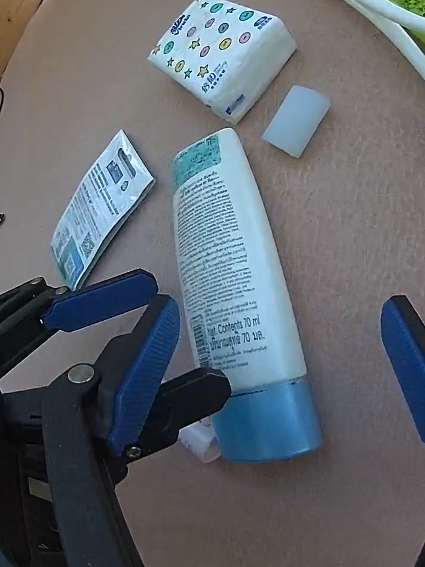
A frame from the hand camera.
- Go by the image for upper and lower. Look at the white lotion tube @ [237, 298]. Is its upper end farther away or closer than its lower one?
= Farther away.
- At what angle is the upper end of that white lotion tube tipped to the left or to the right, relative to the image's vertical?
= 14° left.
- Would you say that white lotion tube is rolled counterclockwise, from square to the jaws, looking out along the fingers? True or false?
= True.
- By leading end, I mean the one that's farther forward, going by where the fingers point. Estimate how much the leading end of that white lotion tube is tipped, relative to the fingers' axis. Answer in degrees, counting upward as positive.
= 51
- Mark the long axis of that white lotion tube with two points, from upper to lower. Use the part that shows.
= [199, 133] and [283, 458]
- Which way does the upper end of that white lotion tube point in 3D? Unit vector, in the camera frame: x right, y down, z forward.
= [-0.21, -0.95, 0.24]
